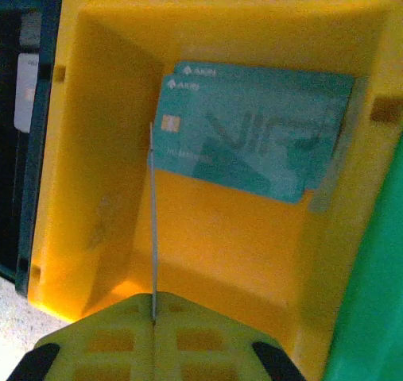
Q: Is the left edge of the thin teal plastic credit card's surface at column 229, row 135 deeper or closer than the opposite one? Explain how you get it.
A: Normal (right, down, forward): x=-0.32, y=0.12, z=-0.94
Result: deeper
